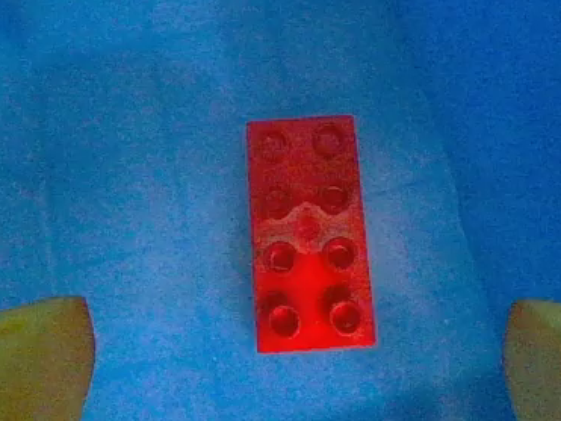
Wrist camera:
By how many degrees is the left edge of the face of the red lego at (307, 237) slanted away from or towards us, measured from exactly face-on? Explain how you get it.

Normal (right, down, forward): x=-0.06, y=-0.15, z=-0.99
Result: away by 1 degree

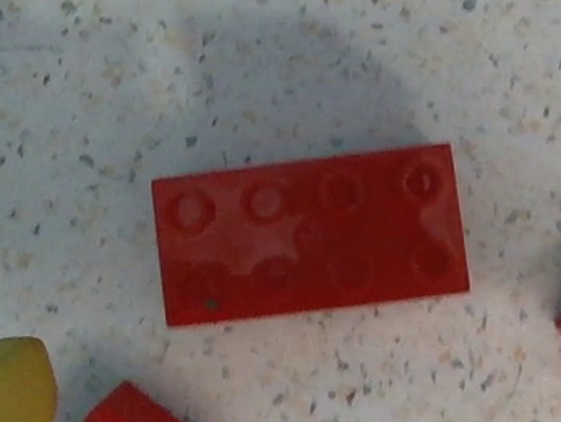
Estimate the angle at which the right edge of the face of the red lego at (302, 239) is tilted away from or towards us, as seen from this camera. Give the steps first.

Normal (right, down, forward): x=-0.12, y=0.05, z=-0.99
Result: towards by 5 degrees

